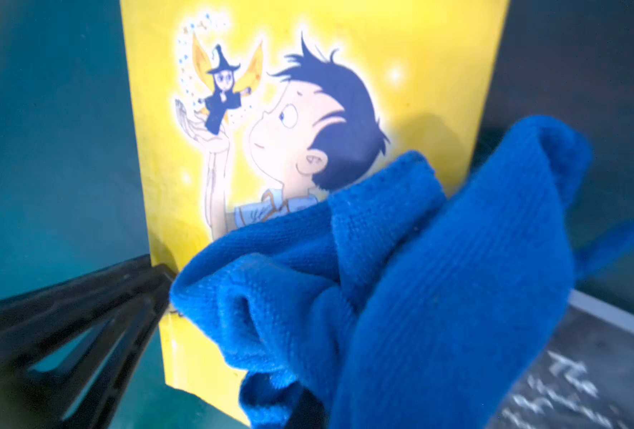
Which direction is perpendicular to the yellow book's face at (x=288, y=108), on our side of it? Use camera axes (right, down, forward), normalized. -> x=-0.38, y=0.25, z=-0.89
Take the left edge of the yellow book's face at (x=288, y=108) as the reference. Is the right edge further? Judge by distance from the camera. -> No.
